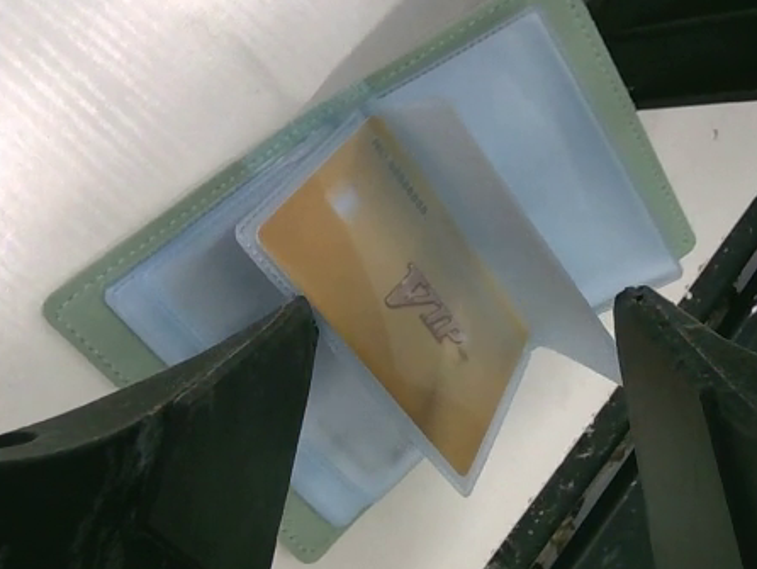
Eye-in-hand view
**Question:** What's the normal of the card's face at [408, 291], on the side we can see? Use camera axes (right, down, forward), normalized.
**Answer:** (0.61, -0.12, -0.78)

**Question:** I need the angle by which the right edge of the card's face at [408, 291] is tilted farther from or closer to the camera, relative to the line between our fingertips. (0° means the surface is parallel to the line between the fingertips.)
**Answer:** 48° farther from the camera.

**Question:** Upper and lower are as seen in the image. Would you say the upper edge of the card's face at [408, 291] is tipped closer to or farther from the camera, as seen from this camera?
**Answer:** Farther from the camera.

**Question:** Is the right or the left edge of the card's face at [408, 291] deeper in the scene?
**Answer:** The right edge.

